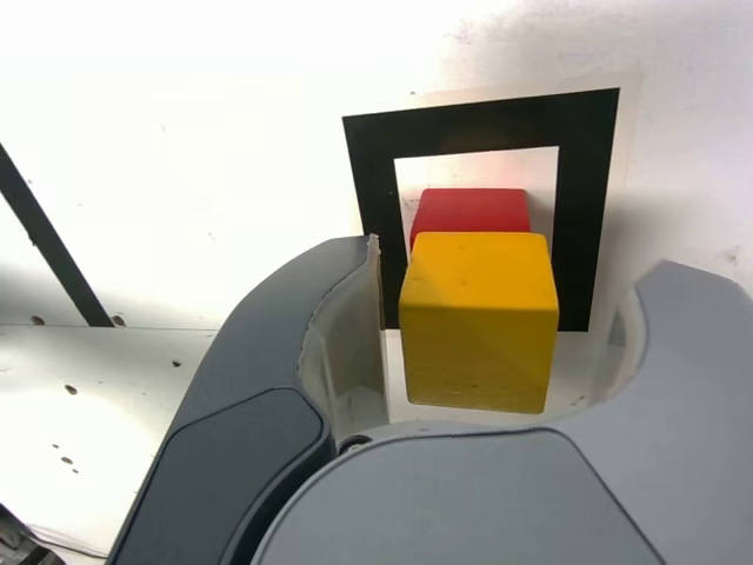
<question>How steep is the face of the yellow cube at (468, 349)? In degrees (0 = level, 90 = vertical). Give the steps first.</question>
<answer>Normal (right, down, forward): [-0.20, 0.49, -0.85]
Up: [-0.20, 0.57, -0.80]
Result: 6°</answer>
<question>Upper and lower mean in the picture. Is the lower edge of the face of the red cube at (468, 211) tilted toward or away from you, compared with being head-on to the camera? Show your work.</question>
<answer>Normal (right, down, forward): [-0.09, -0.82, -0.56]
Result: toward</answer>
